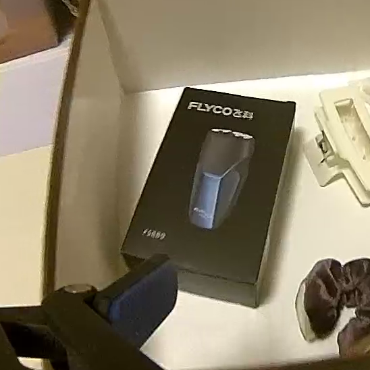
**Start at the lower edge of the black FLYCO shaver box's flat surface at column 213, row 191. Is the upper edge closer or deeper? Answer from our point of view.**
deeper

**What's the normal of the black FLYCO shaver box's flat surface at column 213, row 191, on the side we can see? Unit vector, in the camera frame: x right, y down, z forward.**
[-0.10, -0.50, -0.86]

